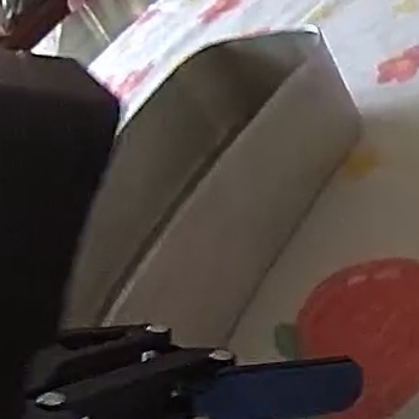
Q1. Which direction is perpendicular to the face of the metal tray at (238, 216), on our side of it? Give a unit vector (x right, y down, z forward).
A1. x=0.61, y=0.06, z=-0.79

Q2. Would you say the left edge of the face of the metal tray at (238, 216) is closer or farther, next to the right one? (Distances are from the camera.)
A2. Closer

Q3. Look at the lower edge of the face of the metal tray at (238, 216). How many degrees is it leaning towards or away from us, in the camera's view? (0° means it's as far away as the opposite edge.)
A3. Away by 5°

